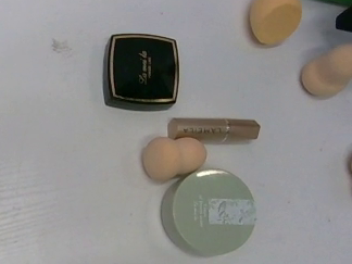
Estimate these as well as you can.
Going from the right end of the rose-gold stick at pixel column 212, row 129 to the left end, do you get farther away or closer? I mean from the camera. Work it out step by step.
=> Ends: left column 168, row 126; right column 259, row 132
Axis, right to left (right, down, forward): x=-0.91, y=-0.10, z=-0.39
Result: closer
